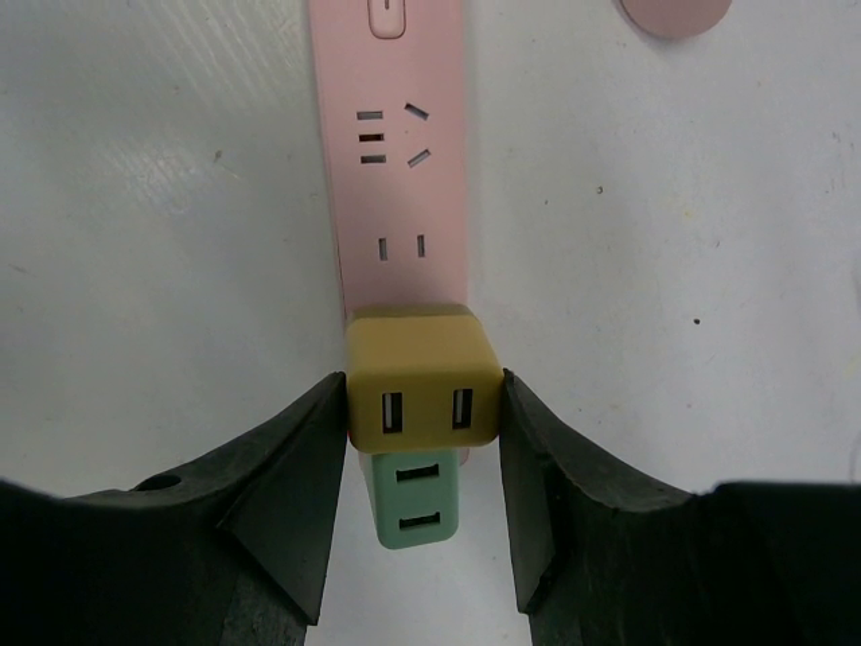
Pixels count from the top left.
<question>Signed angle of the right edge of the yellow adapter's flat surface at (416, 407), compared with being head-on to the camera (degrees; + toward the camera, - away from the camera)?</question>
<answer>-6</answer>
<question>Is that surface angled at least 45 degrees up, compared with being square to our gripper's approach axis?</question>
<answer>no</answer>
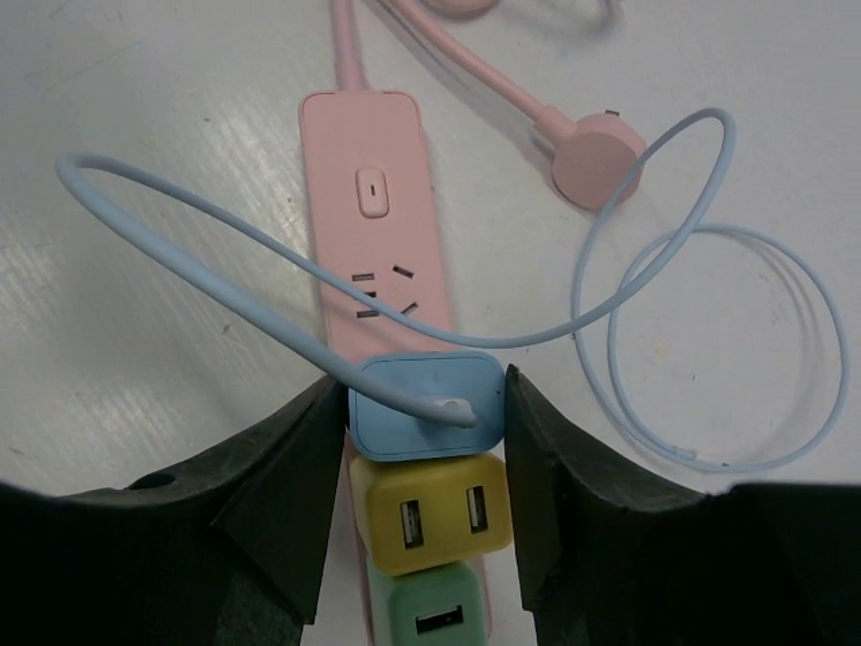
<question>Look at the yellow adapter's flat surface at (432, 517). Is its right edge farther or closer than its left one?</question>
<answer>farther</answer>
